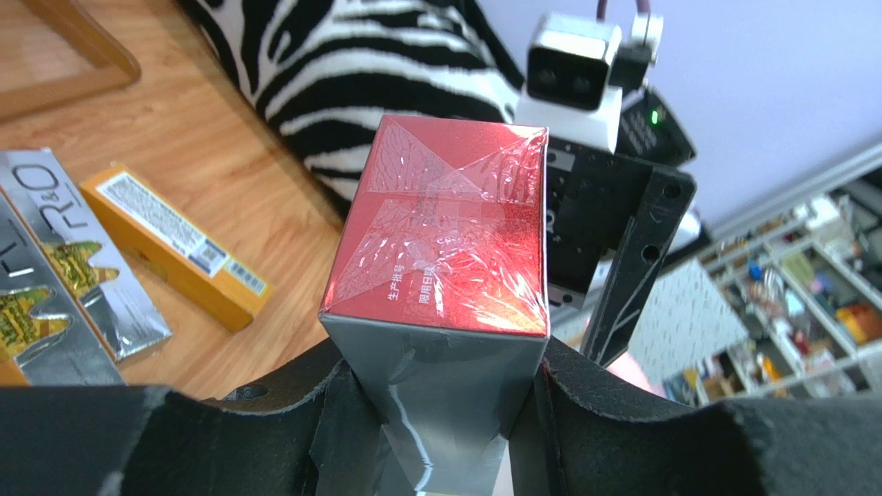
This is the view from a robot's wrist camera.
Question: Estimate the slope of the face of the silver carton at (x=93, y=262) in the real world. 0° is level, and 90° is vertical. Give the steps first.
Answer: Normal (right, down, forward): x=0.73, y=-0.51, z=-0.46
Up: x=0.73, y=-0.51, z=-0.45
Result: 0 degrees.

